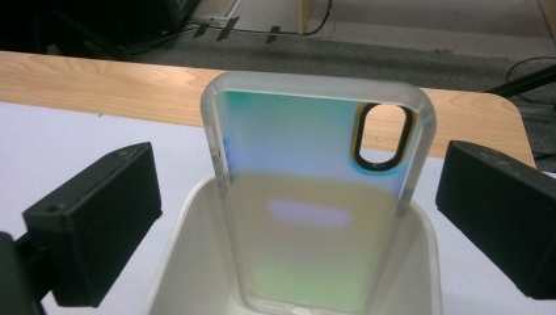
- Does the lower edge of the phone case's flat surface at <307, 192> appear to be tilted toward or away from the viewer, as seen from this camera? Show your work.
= Normal (right, down, forward): [-0.16, 0.59, -0.79]
Result: Away
